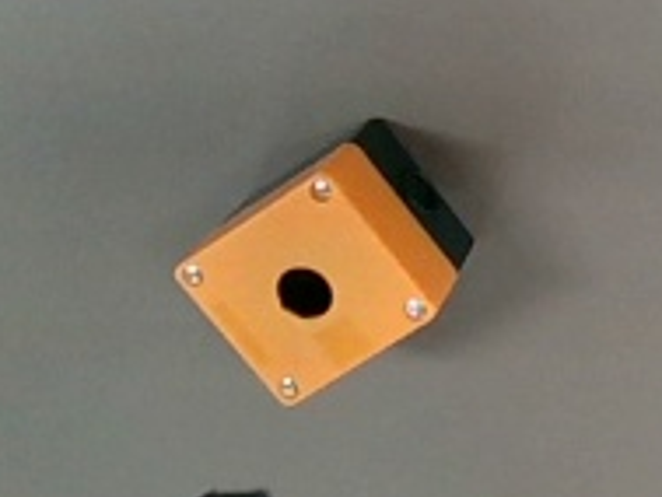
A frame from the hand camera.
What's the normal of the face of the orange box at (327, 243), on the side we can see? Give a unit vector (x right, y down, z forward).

[-0.33, 0.43, -0.84]

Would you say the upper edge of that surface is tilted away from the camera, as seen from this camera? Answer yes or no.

No

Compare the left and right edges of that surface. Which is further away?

Left

